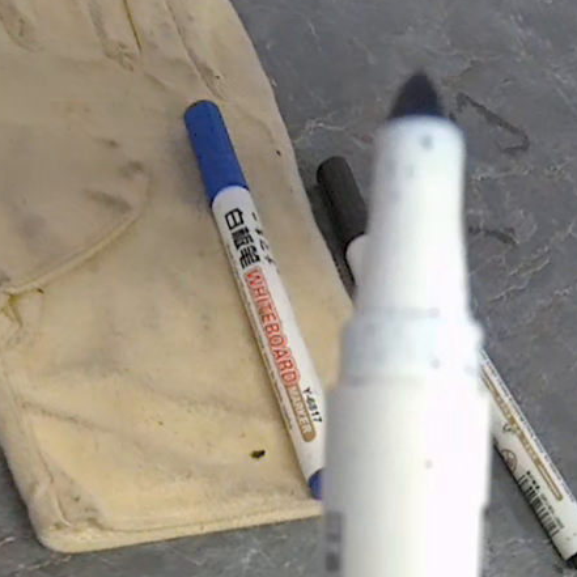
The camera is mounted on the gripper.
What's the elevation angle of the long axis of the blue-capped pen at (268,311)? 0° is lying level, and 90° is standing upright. 0 degrees
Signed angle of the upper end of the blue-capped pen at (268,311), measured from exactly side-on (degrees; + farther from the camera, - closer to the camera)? 34
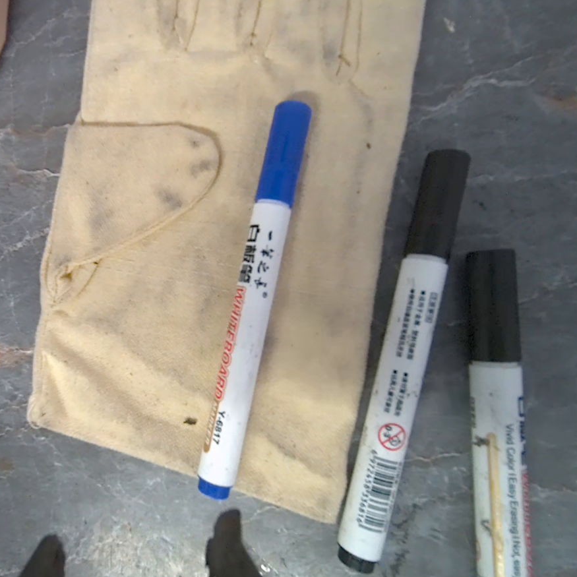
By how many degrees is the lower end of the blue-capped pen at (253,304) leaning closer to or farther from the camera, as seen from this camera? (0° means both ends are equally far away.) closer by 3 degrees
